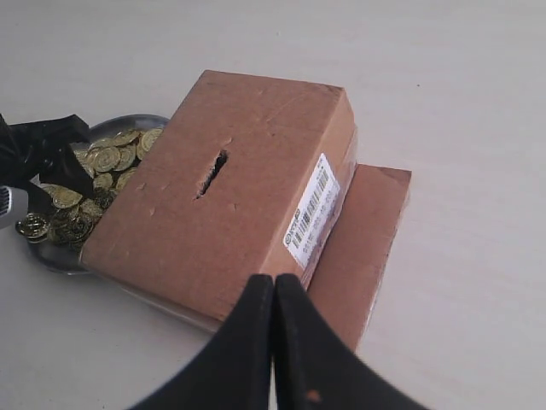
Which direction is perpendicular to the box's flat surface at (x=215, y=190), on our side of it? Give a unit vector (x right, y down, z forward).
(-0.24, -0.51, -0.83)
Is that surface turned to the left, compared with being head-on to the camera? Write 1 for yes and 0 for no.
1
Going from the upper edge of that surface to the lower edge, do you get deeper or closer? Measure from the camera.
closer
